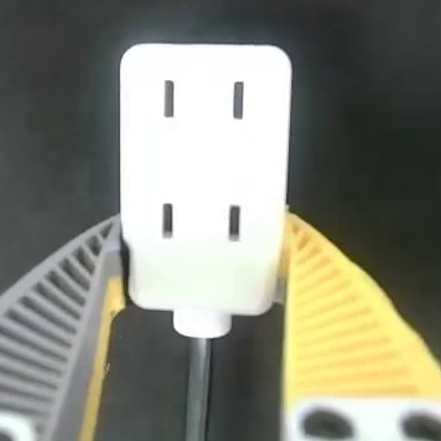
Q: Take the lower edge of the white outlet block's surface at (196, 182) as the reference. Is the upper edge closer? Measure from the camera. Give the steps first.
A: Normal (right, down, forward): [-0.06, 0.29, -0.95]
Result: yep
